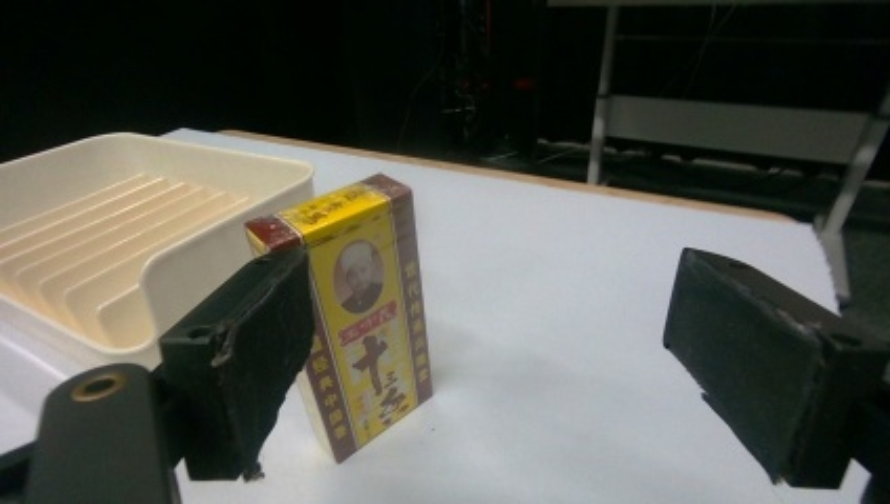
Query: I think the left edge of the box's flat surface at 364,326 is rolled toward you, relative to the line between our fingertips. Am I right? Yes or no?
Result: yes
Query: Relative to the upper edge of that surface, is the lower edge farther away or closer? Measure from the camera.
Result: farther away
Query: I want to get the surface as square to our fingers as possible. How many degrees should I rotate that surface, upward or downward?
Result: turn it 13 degrees upward
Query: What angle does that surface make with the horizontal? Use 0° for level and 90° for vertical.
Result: 89 degrees
